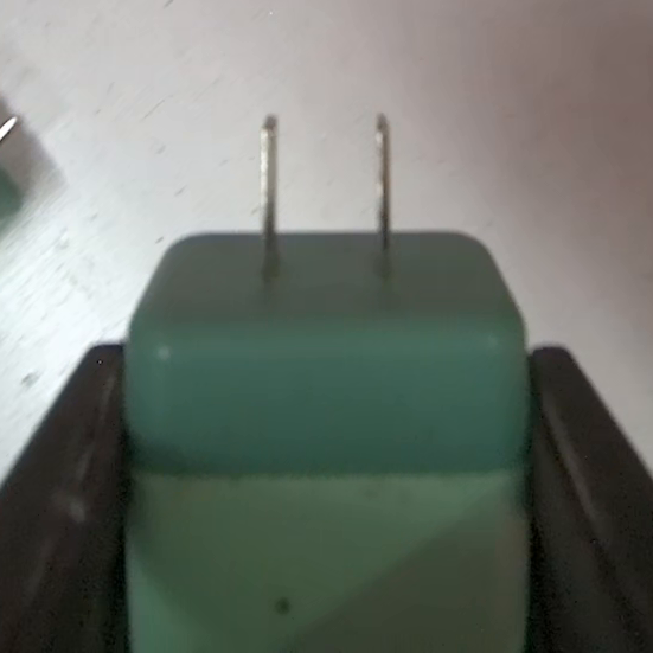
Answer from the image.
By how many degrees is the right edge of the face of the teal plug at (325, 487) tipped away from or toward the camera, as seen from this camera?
2 degrees toward
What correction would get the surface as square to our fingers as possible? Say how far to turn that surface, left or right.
turn it 1 degree left
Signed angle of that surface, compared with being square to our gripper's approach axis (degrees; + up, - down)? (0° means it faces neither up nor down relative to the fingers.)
27
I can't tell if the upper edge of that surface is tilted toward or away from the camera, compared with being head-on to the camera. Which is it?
toward
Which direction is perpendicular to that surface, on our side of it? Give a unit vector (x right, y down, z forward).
x=-0.02, y=0.40, z=-0.92
